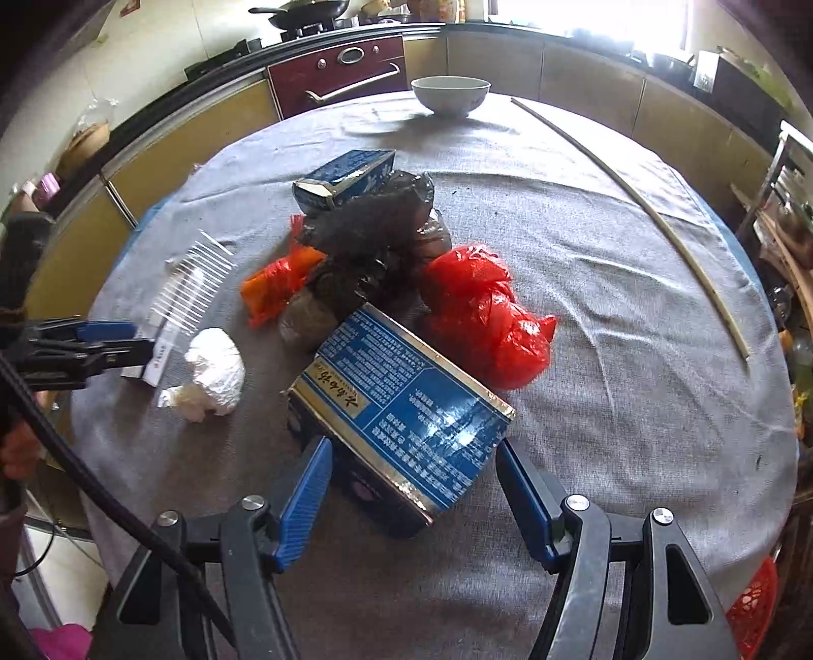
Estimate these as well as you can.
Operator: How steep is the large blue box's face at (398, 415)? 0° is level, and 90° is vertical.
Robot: 1°
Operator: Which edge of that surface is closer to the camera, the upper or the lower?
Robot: lower
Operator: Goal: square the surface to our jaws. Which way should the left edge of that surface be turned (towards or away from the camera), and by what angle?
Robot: turn it towards the camera by 4°
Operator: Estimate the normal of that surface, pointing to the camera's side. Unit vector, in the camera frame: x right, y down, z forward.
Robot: (-0.08, -0.53, -0.84)
